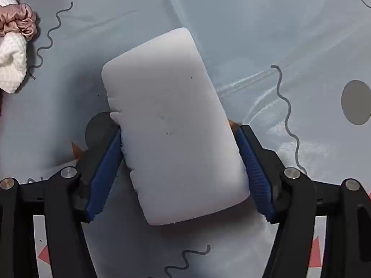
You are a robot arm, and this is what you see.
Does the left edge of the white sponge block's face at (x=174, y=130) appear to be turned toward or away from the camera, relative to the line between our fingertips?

away

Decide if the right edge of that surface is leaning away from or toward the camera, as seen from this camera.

toward

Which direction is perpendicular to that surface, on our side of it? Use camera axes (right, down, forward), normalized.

x=-0.16, y=0.04, z=-0.99

